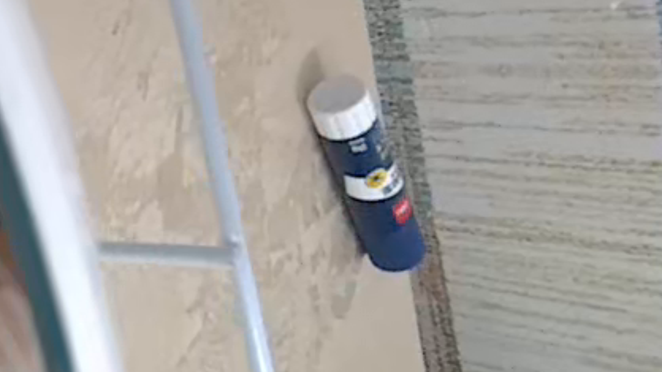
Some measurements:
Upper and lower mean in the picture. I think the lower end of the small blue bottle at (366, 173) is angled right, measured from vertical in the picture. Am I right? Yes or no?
Yes.
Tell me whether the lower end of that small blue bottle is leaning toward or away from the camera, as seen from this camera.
Away from the camera.
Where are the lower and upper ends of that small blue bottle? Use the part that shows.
(404, 272) and (330, 78)
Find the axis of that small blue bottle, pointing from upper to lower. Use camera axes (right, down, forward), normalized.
(0.26, 0.71, 0.65)
